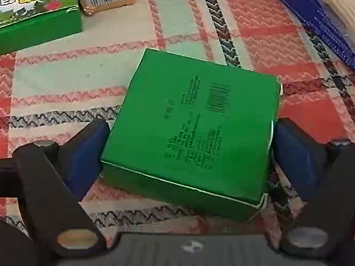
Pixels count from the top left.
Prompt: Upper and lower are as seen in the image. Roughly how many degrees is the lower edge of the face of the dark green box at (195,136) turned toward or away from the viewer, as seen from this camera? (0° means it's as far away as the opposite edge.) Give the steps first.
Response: Normal (right, down, forward): x=0.00, y=-0.47, z=-0.88
Result: toward the viewer by 27°

